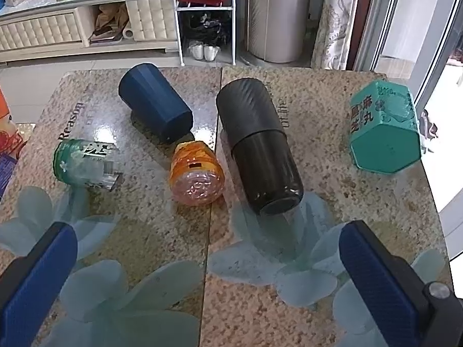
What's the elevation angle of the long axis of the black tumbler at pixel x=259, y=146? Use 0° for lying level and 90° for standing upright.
8°
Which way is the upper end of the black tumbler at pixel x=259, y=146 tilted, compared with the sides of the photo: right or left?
left
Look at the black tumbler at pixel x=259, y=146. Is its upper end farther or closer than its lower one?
farther
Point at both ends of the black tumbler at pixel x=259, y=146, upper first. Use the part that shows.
x=236, y=79 and x=280, y=213
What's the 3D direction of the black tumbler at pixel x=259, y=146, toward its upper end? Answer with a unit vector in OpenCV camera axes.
[-0.23, -0.88, 0.41]
